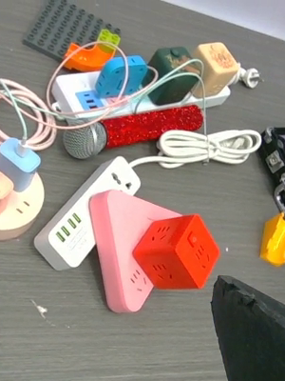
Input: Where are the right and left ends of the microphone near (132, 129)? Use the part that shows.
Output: (202, 112) and (64, 146)
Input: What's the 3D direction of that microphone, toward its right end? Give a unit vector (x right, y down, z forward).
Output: (0.70, -0.25, 0.66)
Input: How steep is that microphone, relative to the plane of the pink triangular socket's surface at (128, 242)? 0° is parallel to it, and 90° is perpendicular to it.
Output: 5°
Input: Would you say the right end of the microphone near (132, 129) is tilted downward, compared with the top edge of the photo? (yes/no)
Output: no
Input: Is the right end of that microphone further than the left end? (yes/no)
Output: yes
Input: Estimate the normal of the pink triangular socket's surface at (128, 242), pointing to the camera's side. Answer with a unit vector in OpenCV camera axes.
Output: (0.69, -0.22, -0.69)
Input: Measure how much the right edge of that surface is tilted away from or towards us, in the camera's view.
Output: 42° away from us
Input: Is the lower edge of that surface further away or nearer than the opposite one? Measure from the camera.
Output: nearer
